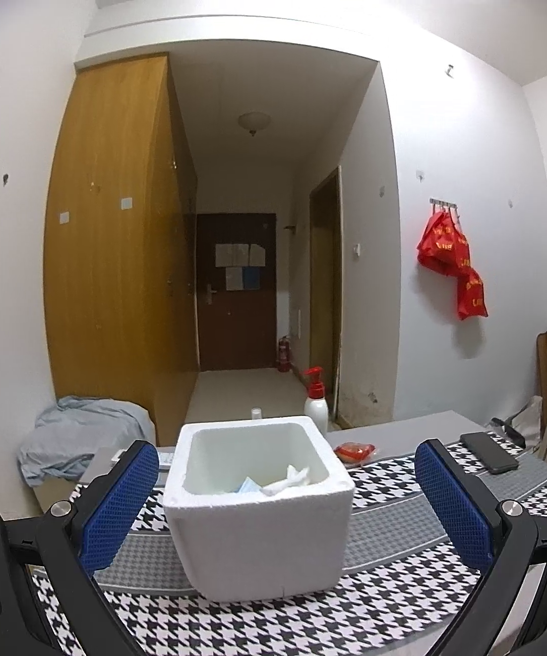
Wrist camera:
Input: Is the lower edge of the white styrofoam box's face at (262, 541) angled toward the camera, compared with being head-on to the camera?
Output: Nope
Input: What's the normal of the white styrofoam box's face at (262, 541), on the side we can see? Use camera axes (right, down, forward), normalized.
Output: x=0.15, y=0.12, z=-0.98
